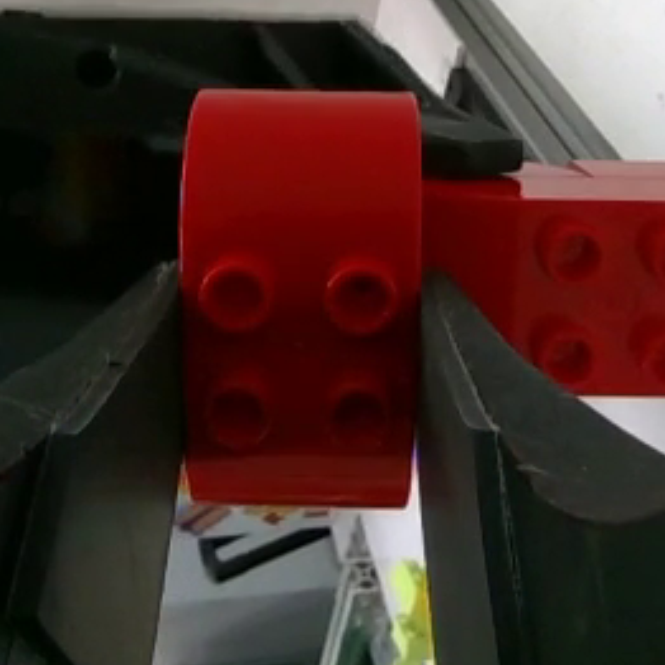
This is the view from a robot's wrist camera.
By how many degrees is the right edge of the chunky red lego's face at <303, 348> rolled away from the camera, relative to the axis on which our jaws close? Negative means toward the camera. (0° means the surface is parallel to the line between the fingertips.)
0
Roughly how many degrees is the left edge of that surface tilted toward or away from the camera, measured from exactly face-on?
3 degrees away
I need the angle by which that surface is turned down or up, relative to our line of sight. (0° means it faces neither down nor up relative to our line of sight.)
19 degrees down
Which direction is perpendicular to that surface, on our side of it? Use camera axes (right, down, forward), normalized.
[-0.02, 0.31, -0.95]
